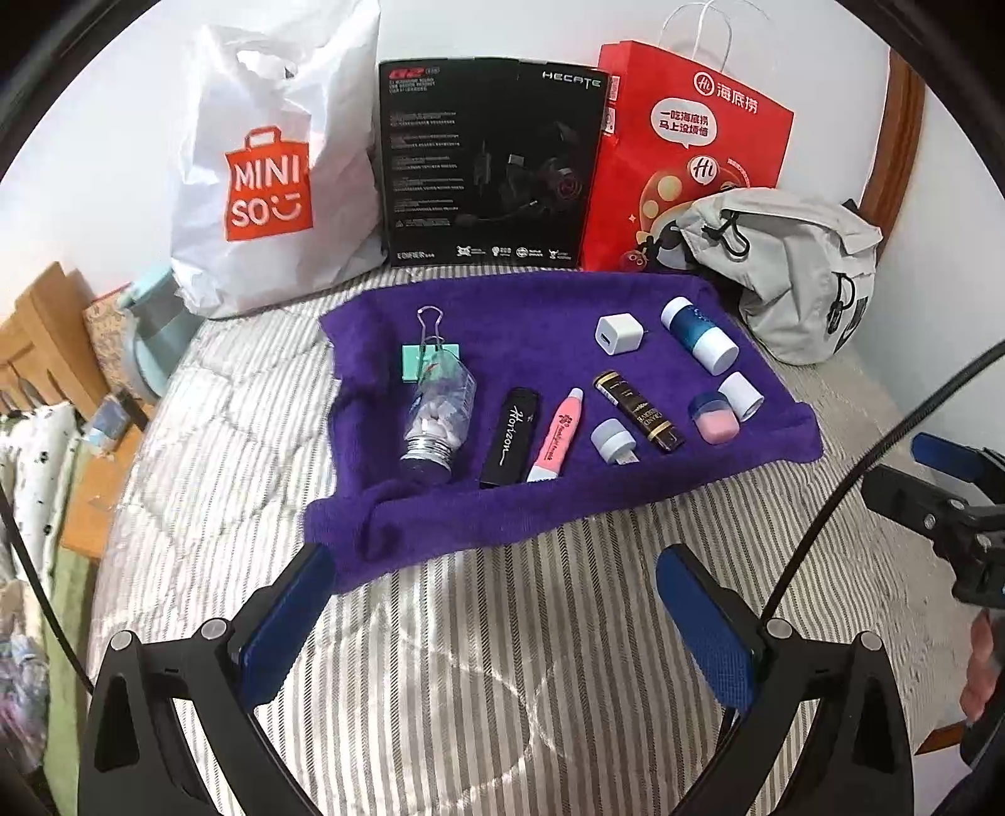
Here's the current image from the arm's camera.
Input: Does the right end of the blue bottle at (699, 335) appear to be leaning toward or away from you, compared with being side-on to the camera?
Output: toward
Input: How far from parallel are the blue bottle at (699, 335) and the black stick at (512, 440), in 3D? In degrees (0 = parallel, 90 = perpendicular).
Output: 37 degrees
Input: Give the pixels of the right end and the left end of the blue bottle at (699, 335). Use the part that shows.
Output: (730, 367) and (666, 304)
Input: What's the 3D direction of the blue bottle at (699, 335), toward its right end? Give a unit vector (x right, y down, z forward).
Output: (0.41, 0.71, -0.57)
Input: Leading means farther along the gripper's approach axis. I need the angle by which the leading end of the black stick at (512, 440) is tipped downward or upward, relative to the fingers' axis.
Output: 38 degrees up
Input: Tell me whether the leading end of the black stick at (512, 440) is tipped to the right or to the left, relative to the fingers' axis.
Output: right
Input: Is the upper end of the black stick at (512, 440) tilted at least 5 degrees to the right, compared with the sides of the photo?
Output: yes
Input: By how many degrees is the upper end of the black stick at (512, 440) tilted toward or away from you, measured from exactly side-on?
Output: 36 degrees away
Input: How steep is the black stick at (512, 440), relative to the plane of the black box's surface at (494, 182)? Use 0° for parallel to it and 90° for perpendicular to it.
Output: 72 degrees
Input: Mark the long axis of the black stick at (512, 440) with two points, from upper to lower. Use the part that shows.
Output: (526, 387) and (498, 493)
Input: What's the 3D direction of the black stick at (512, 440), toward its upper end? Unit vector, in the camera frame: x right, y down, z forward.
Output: (0.22, -0.73, 0.64)
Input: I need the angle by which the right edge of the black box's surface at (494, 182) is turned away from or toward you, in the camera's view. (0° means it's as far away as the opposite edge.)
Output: 4 degrees away
